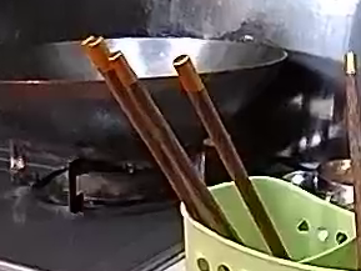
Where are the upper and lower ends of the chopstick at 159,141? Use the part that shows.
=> 92,34 and 229,247
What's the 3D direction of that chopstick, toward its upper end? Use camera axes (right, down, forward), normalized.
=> x=-0.46, y=-0.73, z=-0.50
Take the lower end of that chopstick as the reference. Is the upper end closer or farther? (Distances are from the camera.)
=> Closer.
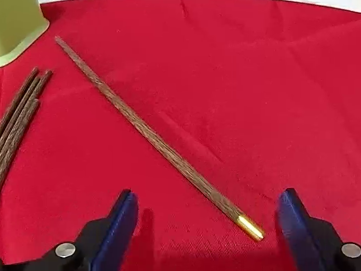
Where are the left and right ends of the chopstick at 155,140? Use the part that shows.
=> 55,36 and 262,238
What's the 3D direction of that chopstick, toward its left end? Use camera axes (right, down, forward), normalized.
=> x=-0.66, y=-0.59, z=0.46
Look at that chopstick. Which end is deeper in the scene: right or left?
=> The left end.
